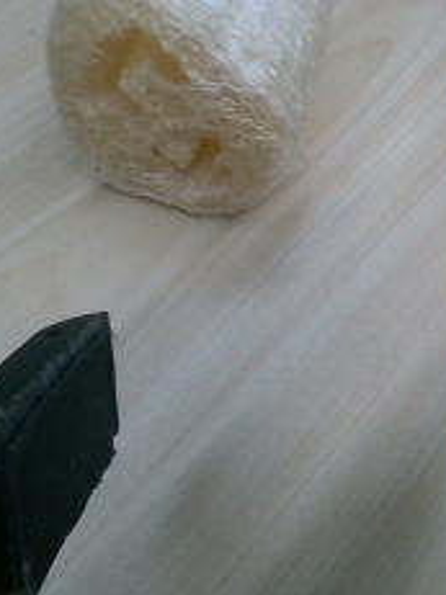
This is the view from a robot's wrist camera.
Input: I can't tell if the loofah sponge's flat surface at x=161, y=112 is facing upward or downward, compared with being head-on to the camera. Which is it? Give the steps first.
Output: Normal (right, down, forward): x=-0.36, y=0.82, z=-0.45
Result: down
